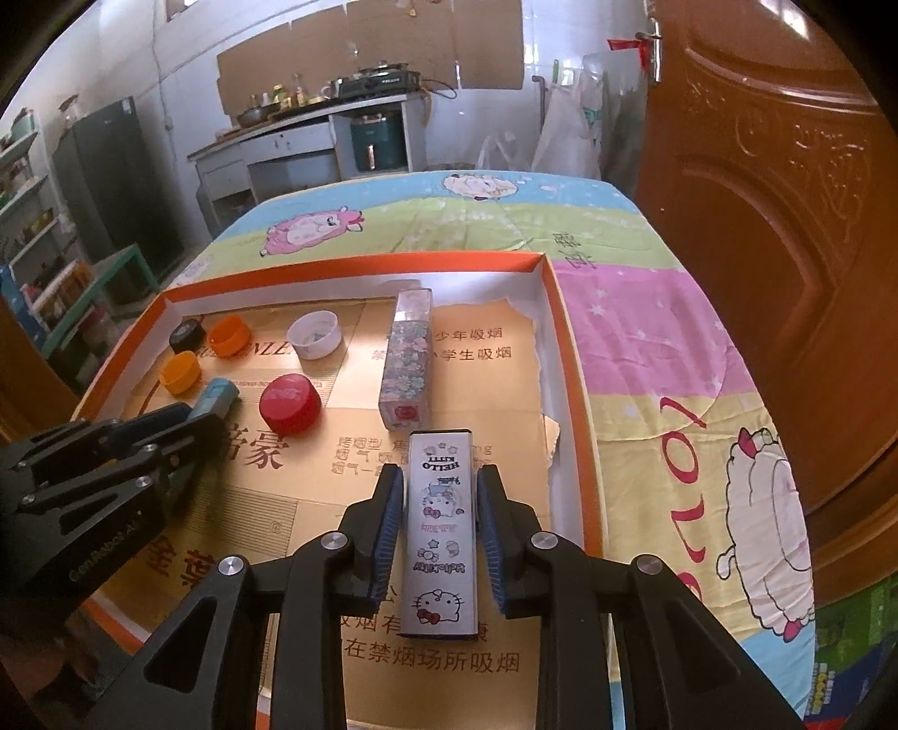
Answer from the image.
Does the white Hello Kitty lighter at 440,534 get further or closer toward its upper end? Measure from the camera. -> further
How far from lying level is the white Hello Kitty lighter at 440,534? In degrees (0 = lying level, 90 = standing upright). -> 0°
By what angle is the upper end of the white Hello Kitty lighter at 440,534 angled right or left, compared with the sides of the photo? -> 1° left
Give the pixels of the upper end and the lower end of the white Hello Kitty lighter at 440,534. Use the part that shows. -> 439,429 and 442,638
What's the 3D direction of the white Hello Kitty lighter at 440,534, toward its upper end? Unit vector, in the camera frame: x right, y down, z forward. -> (-0.03, -0.73, 0.69)
